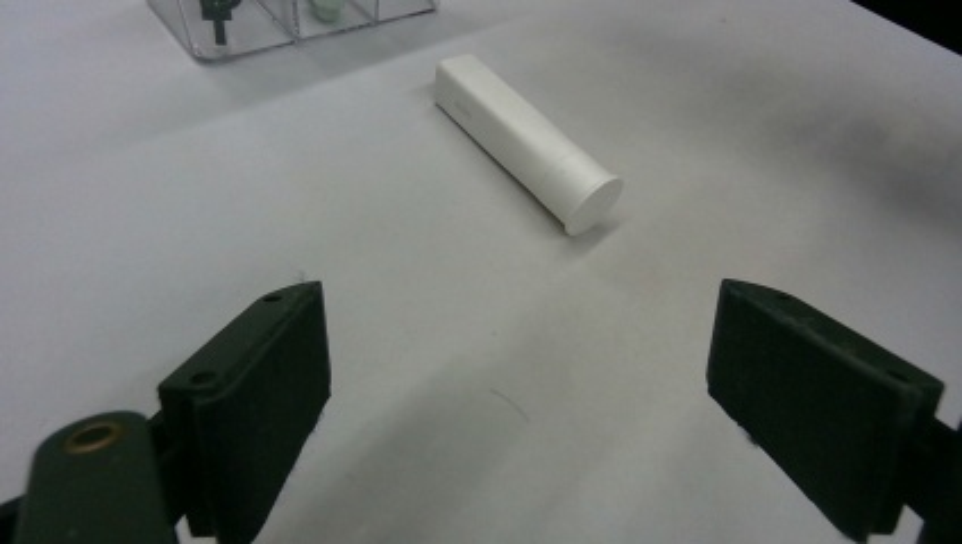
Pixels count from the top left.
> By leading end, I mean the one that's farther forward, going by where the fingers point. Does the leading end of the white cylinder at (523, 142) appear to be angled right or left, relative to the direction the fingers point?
left
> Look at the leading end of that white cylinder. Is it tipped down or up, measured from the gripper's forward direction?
up
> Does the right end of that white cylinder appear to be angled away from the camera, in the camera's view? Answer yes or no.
no
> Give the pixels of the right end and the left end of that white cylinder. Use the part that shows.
(602, 216) and (440, 63)
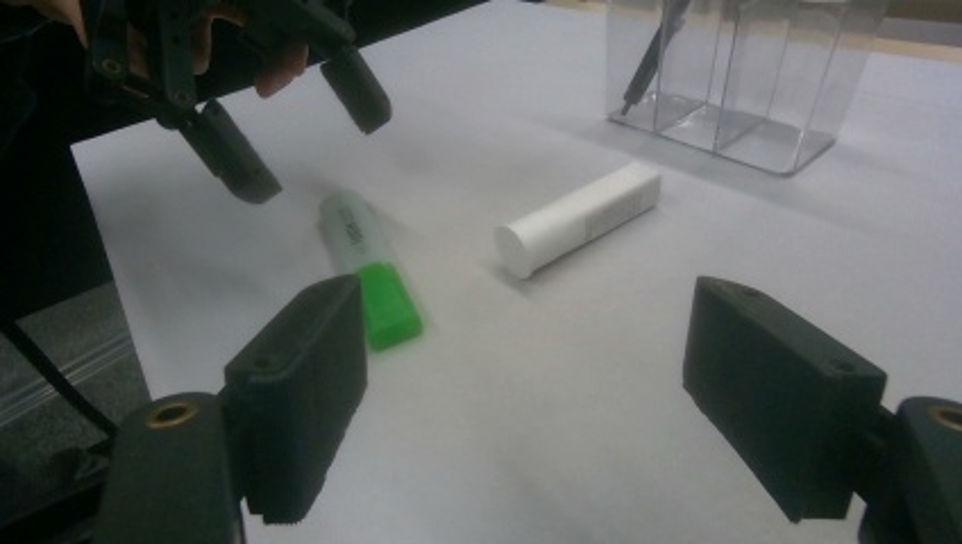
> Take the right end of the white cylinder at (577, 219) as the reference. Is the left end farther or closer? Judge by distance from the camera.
closer
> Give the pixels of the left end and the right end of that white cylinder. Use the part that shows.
(500, 260) and (660, 175)
